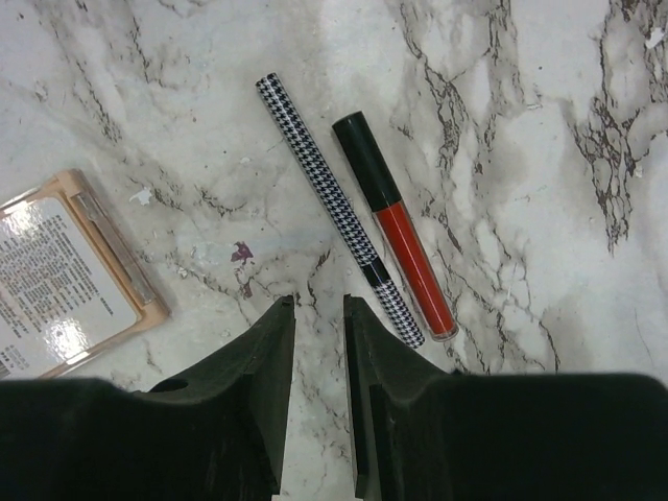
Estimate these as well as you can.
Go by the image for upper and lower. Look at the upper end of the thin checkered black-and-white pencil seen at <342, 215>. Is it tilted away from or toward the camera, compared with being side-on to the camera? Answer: Toward the camera.
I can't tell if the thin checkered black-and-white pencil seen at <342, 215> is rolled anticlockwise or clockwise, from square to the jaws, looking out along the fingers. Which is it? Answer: Anticlockwise.
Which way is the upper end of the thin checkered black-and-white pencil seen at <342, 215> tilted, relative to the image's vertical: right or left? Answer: Left.
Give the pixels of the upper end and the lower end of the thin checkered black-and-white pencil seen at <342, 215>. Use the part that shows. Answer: <264, 77> and <416, 347>
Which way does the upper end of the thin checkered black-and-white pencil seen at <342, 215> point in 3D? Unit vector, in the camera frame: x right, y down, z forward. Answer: [-0.49, -0.85, -0.20]
